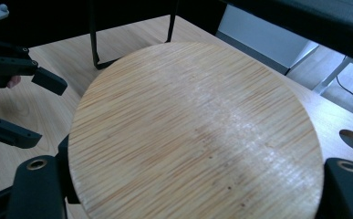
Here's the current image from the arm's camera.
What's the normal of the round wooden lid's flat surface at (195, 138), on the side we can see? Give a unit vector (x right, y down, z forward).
(0.09, -0.51, -0.86)
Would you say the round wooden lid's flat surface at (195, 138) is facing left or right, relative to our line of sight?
right
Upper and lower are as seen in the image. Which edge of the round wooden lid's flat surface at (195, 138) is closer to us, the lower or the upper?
the lower edge
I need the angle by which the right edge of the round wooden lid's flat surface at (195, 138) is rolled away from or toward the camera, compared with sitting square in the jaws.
0 degrees
